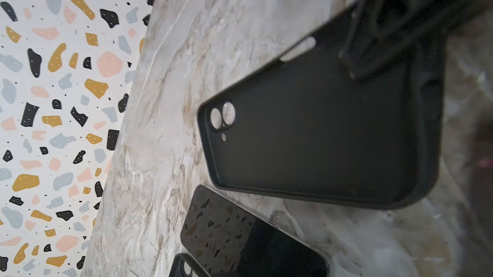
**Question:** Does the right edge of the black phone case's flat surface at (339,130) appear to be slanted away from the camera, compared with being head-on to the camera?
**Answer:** no

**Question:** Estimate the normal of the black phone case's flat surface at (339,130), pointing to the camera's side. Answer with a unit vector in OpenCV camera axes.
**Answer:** [-0.77, 0.08, -0.63]

